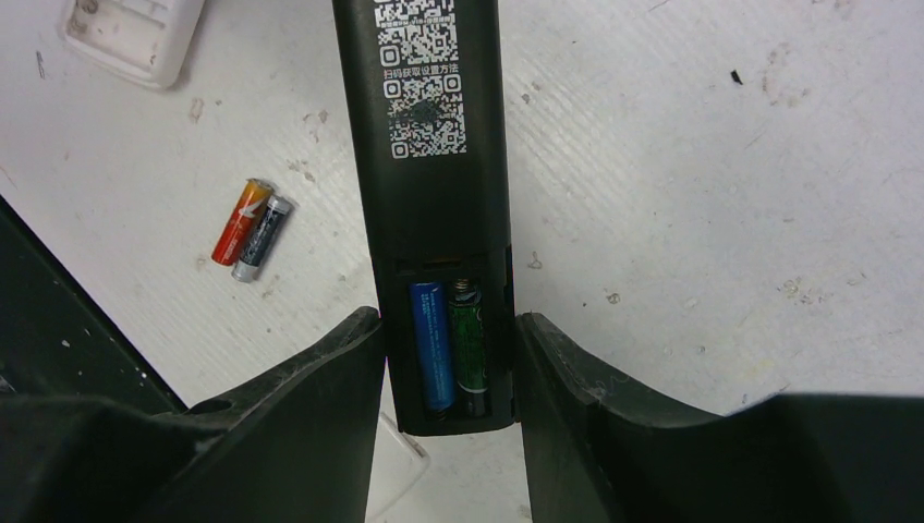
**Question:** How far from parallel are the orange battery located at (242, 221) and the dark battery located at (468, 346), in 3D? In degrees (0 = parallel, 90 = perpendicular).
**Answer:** 38 deg

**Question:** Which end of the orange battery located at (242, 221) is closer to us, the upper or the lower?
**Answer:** Upper

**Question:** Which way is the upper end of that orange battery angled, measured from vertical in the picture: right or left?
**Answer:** Right

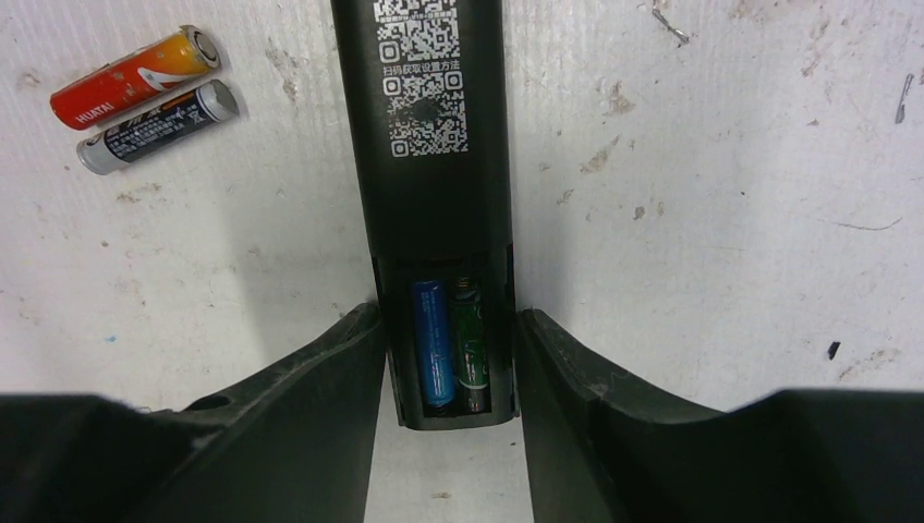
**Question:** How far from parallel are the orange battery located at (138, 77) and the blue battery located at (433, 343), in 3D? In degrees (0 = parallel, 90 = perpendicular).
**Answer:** 72 deg

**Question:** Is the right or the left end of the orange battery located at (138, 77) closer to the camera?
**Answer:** Right

